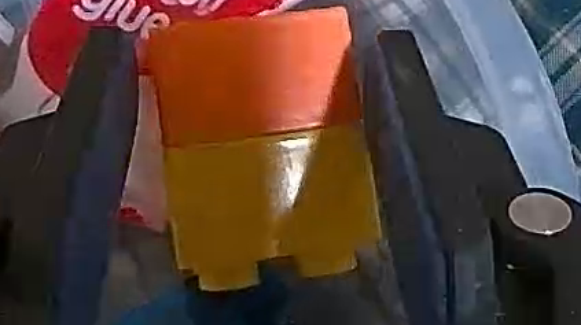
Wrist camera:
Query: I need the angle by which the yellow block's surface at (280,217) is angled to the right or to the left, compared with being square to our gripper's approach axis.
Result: To the left by 2 degrees
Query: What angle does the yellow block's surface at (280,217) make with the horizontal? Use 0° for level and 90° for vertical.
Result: 44 degrees
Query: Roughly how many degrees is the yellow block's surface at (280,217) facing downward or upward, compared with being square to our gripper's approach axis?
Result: Upward by 24 degrees
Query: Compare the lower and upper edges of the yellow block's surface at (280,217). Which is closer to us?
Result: The upper edge
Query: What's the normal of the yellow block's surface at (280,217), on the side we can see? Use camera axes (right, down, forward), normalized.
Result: [0.03, 0.22, -0.97]
